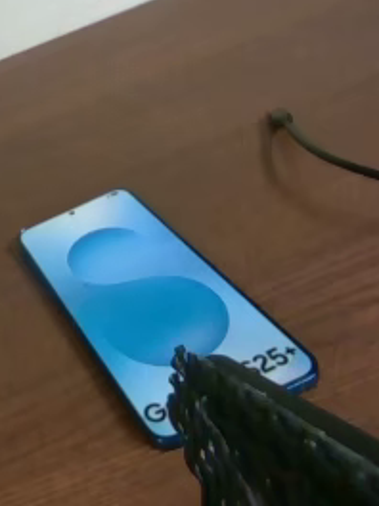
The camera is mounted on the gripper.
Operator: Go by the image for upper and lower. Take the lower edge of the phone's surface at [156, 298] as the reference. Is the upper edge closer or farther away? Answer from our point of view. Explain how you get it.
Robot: Normal (right, down, forward): (-0.09, -0.73, -0.68)
Result: Farther away
